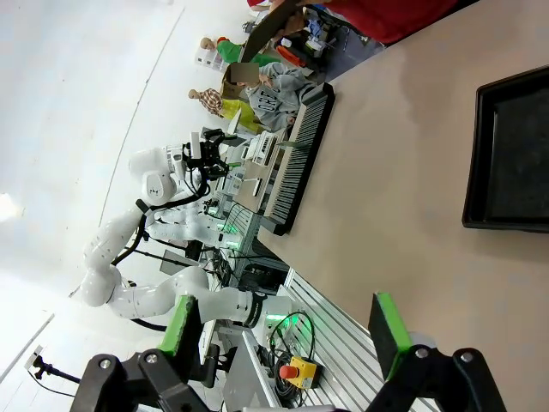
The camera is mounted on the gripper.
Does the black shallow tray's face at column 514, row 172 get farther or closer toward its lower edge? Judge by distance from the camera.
closer
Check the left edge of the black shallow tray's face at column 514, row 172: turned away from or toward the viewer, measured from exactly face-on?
away
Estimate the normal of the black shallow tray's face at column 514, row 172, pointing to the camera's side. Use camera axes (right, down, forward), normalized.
x=-0.92, y=-0.31, z=-0.22
